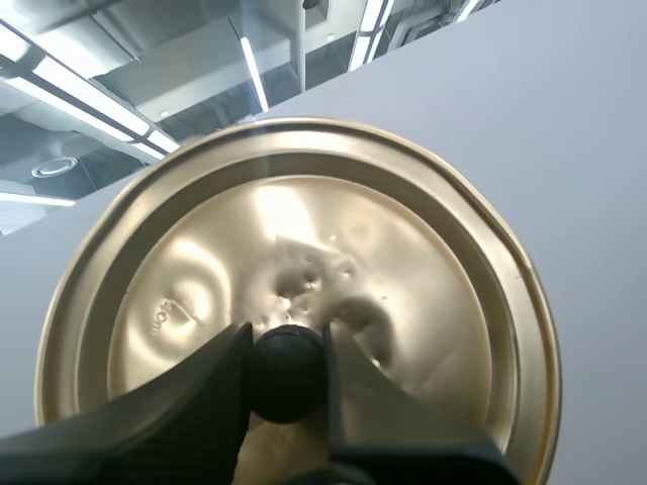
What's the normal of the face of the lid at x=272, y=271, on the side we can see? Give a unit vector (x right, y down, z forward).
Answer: x=-0.03, y=-0.19, z=-0.98
